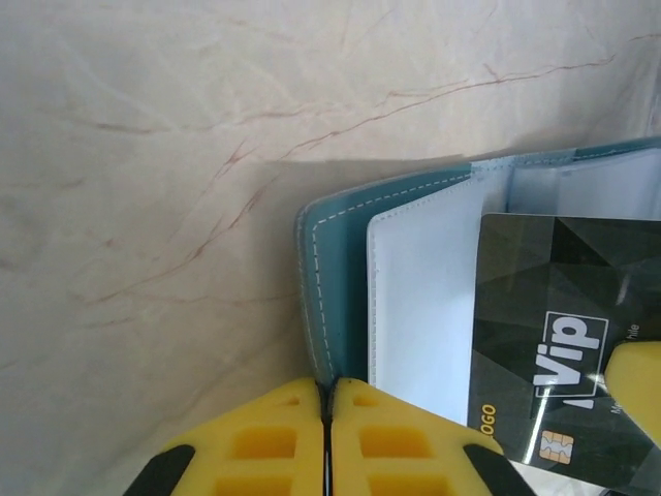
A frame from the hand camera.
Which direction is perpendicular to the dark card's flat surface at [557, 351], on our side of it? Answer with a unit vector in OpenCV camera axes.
x=-0.34, y=0.27, z=-0.90
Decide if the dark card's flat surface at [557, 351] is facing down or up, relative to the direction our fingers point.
up
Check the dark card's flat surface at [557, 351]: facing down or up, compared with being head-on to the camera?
down
